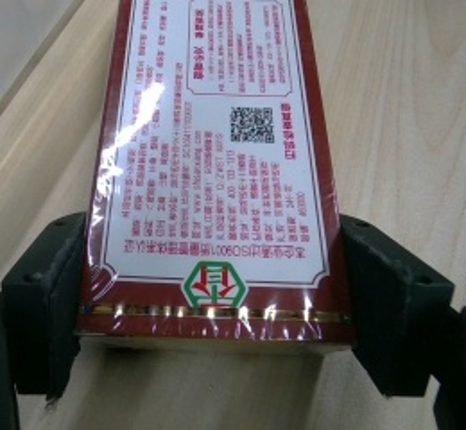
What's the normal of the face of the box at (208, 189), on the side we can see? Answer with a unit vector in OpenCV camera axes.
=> [0.14, -0.40, -0.91]
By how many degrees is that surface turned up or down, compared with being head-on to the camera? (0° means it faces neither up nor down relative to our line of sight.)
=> 28° up.
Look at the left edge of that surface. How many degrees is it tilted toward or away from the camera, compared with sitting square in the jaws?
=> 0°.
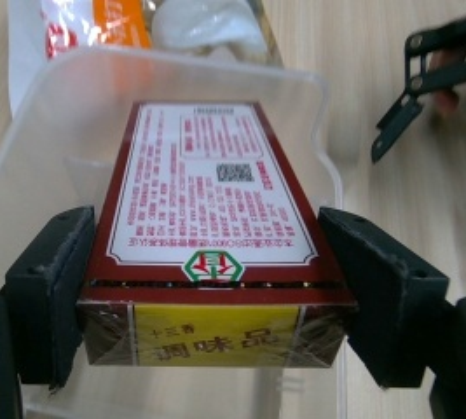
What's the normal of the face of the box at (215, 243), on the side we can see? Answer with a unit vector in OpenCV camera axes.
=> [0.12, -0.76, -0.64]
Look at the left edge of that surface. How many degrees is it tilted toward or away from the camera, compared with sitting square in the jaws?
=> 1° toward the camera.
